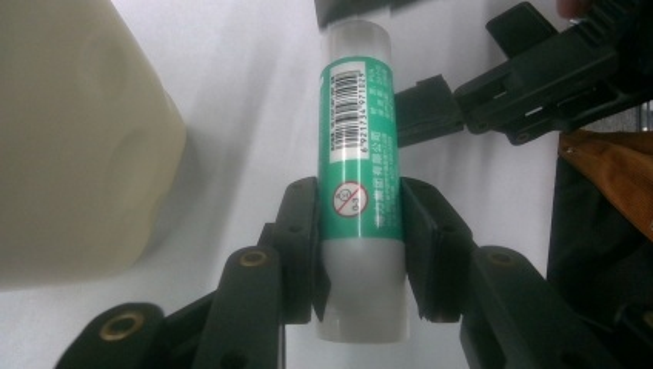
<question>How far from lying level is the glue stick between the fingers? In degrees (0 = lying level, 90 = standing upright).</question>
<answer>4°</answer>
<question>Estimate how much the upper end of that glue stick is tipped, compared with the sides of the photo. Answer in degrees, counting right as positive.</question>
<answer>-2</answer>
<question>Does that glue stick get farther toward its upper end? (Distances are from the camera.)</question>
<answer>yep</answer>
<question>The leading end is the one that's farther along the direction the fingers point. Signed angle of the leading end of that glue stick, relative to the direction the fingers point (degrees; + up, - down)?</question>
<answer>54</answer>
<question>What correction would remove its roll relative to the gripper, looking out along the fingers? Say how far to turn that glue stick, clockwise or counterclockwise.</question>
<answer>0°</answer>
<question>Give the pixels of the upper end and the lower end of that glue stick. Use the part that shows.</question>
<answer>(355, 20) and (363, 341)</answer>
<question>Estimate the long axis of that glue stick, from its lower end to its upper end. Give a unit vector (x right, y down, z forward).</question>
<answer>x=0.01, y=-0.95, z=0.32</answer>
